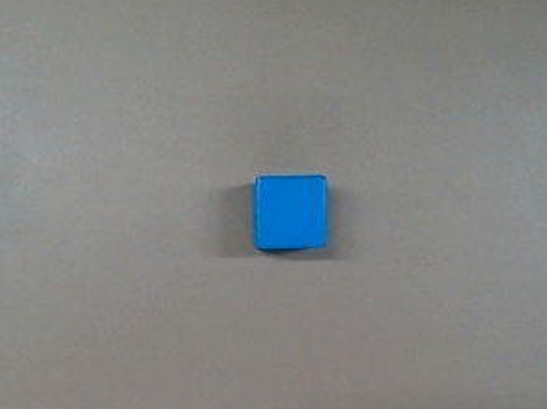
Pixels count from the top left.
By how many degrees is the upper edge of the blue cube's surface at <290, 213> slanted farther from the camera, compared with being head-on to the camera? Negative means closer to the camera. 3
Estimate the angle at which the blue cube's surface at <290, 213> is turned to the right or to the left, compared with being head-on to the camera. 4° right.
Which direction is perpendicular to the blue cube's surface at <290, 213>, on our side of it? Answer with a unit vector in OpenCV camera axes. [0.05, -0.06, -1.00]
